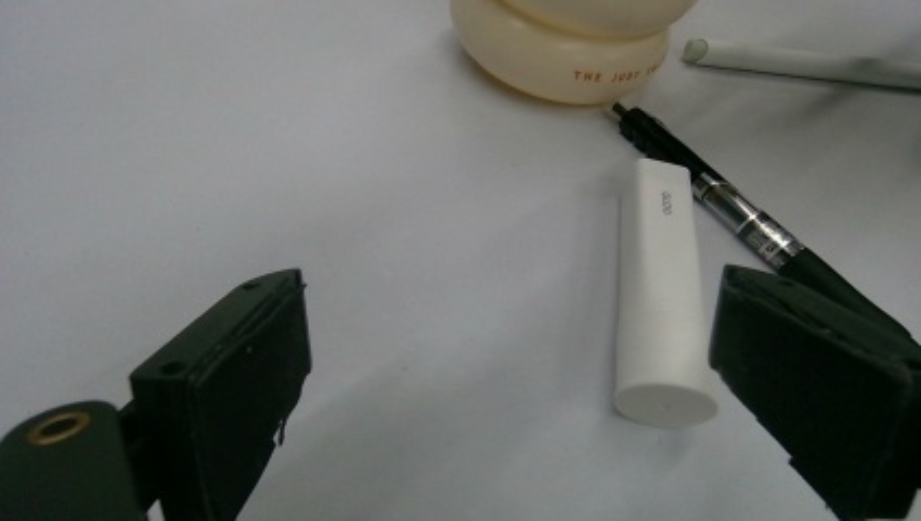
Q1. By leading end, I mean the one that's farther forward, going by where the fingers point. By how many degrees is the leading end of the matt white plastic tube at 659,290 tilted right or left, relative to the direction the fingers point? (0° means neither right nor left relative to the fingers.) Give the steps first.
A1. Ends: upper 653,158; lower 664,427
Axis, lower to upper (right, down, forward): [0.23, -0.75, 0.62]
Fingers: [0.00, -0.30, 0.95]
Result: 16 degrees right.

